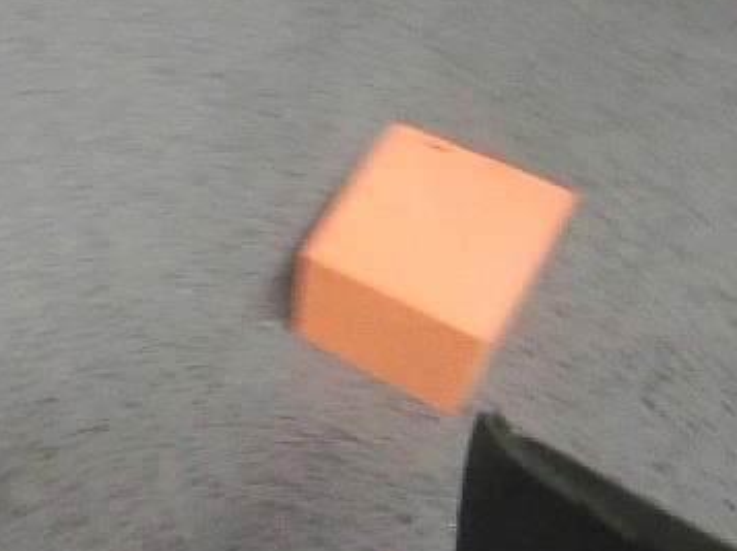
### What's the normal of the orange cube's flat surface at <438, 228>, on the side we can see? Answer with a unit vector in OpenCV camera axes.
x=0.06, y=-0.52, z=-0.85

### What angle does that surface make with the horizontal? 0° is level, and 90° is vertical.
1°

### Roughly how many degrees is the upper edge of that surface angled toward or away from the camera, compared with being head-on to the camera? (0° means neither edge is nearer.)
34° away

